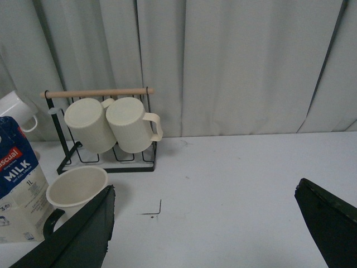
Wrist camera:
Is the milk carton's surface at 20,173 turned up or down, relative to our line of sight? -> down
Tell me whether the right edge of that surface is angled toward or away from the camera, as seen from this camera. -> away
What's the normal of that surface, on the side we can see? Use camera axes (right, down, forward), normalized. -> [0.96, 0.12, -0.24]
